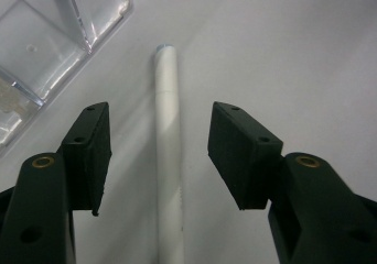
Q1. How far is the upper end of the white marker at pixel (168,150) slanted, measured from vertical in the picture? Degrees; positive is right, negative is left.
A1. -2

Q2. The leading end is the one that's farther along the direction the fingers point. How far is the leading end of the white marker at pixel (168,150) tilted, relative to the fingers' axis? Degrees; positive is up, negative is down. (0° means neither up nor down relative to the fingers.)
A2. 68

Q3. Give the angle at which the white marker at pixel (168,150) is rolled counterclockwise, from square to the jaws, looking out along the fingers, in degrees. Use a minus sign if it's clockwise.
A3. 1

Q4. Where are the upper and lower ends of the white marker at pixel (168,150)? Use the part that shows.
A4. (165,45) and (171,263)

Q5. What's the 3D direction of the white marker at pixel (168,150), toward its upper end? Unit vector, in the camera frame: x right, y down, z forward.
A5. (-0.03, -1.00, 0.07)

